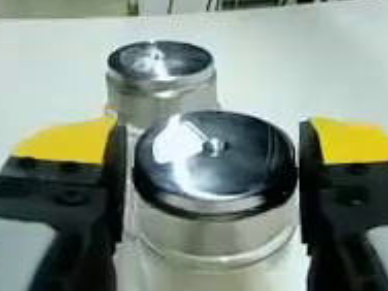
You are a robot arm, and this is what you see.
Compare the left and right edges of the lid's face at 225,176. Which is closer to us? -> The left edge
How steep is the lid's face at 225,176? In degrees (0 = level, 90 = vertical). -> 12 degrees
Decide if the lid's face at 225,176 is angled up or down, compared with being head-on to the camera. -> Up
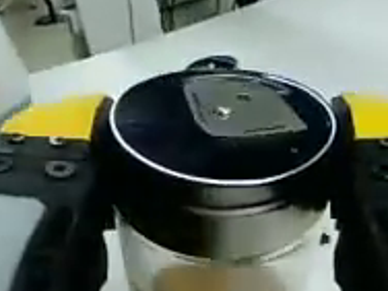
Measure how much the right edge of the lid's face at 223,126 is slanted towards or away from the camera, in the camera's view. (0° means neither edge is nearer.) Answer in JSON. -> {"direction": "away", "degrees": 5}
